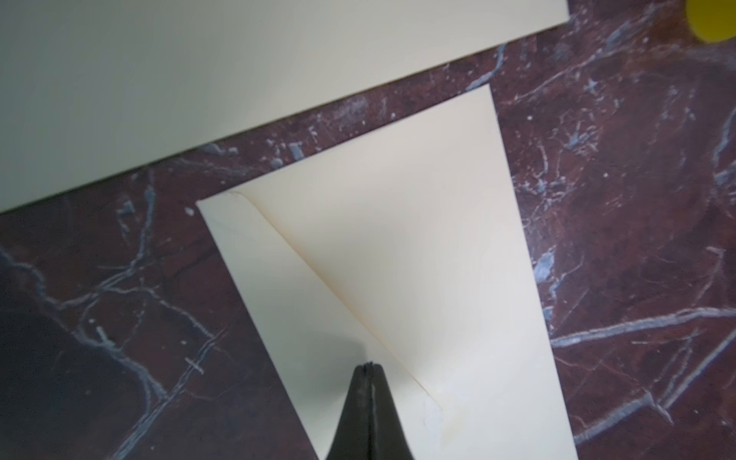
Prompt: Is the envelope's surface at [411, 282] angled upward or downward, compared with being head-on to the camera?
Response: Downward.

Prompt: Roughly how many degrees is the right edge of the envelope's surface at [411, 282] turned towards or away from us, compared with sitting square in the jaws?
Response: Away from us by 3°.

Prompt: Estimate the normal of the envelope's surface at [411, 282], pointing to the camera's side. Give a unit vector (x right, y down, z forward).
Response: [0.06, 0.18, -0.98]

